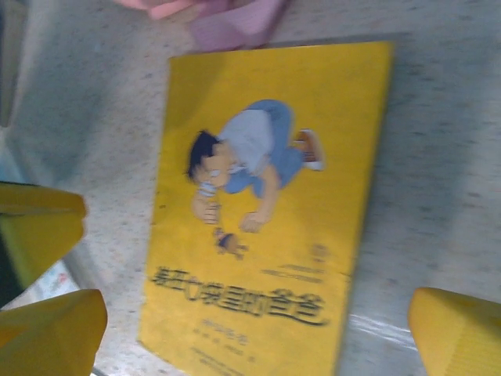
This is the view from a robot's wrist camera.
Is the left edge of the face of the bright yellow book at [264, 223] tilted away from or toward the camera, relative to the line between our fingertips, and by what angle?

29° away.

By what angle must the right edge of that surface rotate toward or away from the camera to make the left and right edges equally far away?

Turn it 28° away from the camera.

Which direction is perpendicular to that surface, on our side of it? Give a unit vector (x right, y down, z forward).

x=-0.50, y=0.00, z=-0.86

